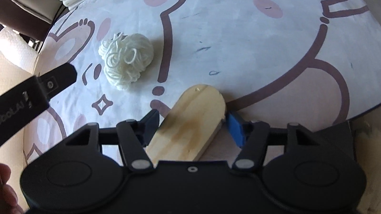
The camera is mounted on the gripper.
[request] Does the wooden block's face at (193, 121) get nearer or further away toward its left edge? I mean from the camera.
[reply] further away
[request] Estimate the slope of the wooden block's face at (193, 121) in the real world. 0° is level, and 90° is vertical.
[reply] 1°
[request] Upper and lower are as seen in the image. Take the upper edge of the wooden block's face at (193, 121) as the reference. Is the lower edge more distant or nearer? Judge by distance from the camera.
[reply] nearer
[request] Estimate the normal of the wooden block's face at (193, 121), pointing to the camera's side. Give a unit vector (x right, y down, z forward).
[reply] [-0.24, -0.26, -0.93]
